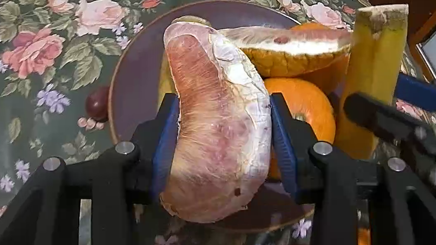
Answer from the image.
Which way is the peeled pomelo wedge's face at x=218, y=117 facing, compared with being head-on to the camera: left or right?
left
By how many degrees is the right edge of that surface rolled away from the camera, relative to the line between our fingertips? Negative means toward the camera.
-14
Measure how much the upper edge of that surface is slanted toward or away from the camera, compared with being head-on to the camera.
18 degrees away
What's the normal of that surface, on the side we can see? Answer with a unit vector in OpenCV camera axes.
(-0.25, -0.28, -0.93)
